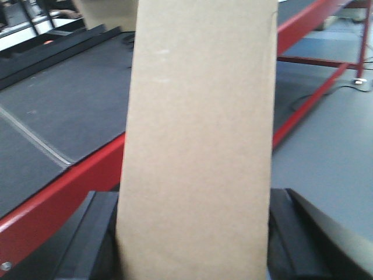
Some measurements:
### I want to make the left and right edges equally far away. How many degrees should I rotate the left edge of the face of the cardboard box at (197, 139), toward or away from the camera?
turn it toward the camera by 2°

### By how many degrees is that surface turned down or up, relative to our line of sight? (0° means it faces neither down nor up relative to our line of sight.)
up by 6°

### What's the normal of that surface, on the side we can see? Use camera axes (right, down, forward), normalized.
x=-0.07, y=-0.11, z=-0.99

